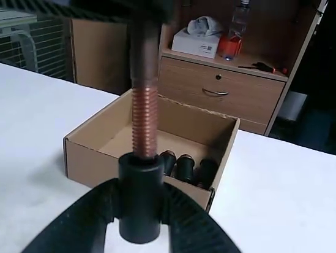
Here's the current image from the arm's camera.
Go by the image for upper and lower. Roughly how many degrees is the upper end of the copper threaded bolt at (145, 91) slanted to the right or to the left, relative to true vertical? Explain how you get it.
Ends: upper (144, 15); lower (146, 159)
Axis, lower to upper (right, down, forward): (0.01, -0.98, -0.17)
Up: (0.16, -0.87, -0.47)
Result: To the left by 9°
